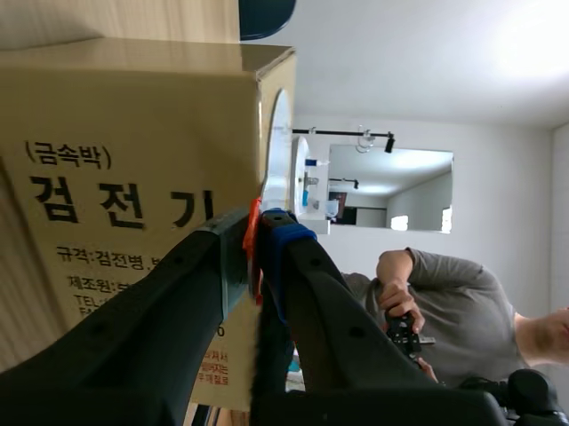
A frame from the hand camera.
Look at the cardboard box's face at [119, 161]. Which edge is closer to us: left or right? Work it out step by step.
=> Normal (right, down, forward): x=-0.15, y=0.48, z=-0.86
Result: The right edge.
